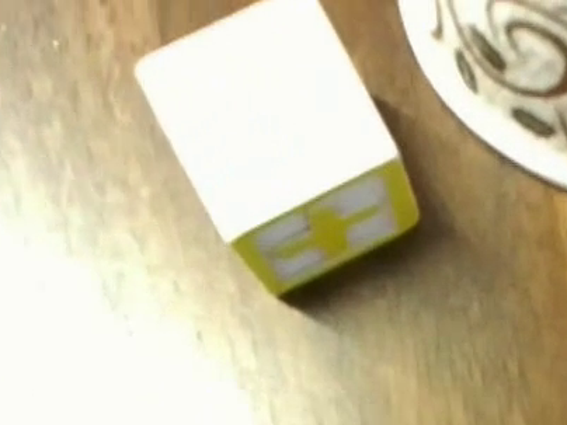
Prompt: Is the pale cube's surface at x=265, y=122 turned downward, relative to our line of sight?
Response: nope

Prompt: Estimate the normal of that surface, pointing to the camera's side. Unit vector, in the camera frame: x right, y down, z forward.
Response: [-0.17, -0.30, -0.94]

